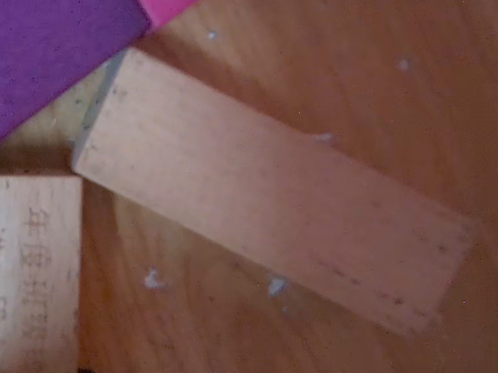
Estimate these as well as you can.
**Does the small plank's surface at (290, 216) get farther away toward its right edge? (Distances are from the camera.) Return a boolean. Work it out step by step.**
Normal (right, down, forward): x=0.45, y=0.16, z=-0.88
Result: True

